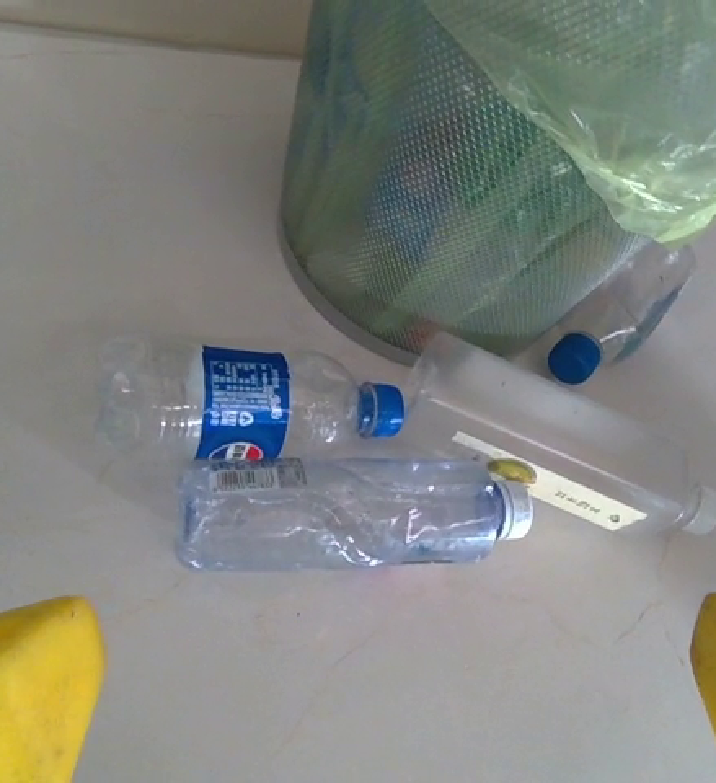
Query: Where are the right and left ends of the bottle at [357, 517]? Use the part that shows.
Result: [532, 511] and [178, 522]
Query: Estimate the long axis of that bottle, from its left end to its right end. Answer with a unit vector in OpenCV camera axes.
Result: [0.95, 0.04, 0.31]
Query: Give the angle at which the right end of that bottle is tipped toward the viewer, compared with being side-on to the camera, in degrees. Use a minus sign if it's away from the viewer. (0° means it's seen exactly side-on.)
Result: -20
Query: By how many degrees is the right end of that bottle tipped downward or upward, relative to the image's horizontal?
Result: Up by 2 degrees
